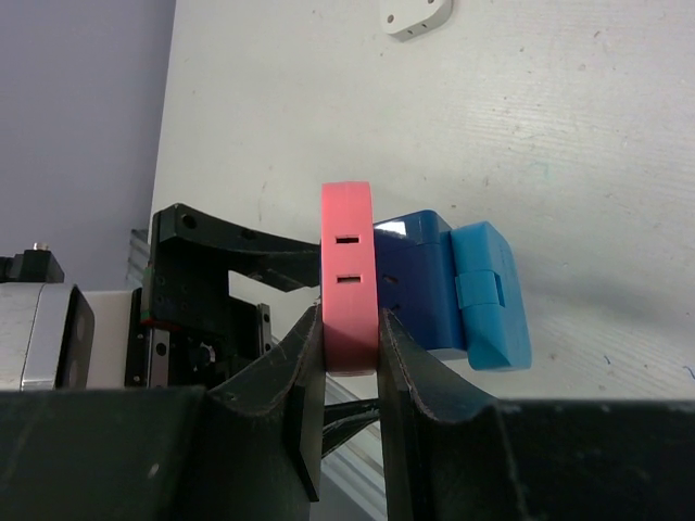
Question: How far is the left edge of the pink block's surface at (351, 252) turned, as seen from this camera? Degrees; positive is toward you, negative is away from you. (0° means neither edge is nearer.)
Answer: -1

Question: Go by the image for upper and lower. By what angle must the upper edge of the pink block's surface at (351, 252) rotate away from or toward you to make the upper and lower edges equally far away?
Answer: Turn it 19° toward me

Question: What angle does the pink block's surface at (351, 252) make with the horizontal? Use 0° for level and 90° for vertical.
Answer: 44°

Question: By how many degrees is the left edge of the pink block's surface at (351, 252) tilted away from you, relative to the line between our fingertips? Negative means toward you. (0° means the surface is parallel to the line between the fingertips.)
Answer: 0

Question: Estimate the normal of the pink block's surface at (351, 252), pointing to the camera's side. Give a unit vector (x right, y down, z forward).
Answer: (-0.03, -0.31, -0.95)

